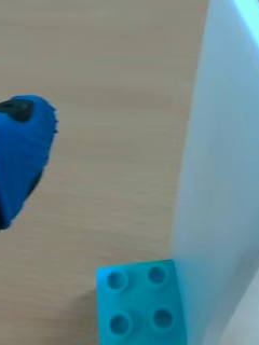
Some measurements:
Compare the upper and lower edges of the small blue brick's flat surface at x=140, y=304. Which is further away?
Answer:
The upper edge.
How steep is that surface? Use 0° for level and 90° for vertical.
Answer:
5 degrees.
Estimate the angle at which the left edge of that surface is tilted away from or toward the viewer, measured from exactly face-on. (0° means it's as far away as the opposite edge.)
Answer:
Away from the viewer by 2 degrees.
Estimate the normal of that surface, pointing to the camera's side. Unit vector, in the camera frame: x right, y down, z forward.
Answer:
x=-0.05, y=-0.53, z=-0.84
